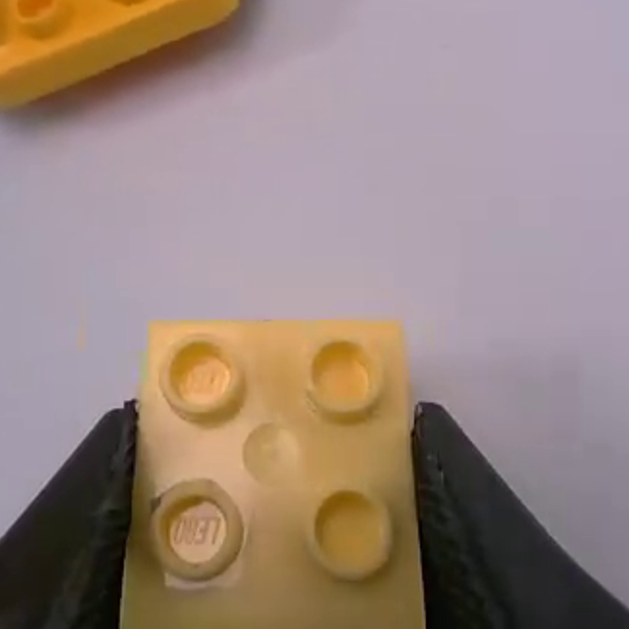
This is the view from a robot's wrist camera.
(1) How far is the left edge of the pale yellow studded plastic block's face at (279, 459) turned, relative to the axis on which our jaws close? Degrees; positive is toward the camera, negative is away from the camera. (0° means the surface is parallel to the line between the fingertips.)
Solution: -2
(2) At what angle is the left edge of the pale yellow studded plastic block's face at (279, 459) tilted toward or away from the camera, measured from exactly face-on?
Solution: Away from the camera by 3 degrees.
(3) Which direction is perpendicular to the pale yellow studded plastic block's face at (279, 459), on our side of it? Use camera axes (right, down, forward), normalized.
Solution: (-0.01, -0.31, -0.95)
